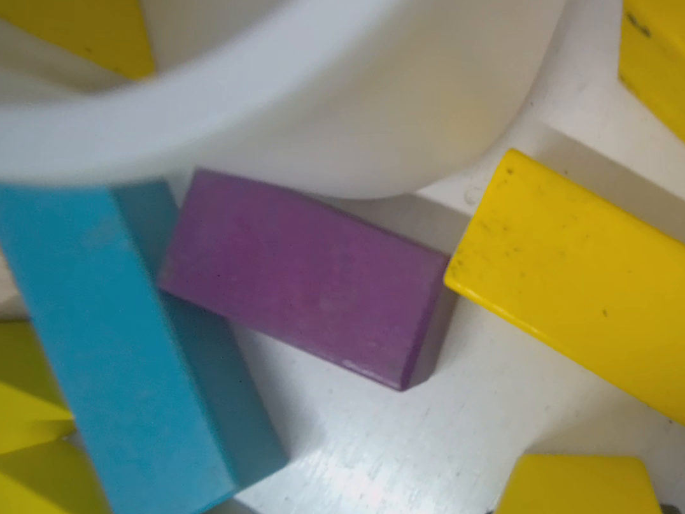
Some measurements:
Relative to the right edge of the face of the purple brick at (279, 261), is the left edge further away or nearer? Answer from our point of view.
Further away

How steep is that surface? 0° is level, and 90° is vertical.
7 degrees

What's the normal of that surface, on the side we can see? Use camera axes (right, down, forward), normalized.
(-0.40, 0.03, -0.92)

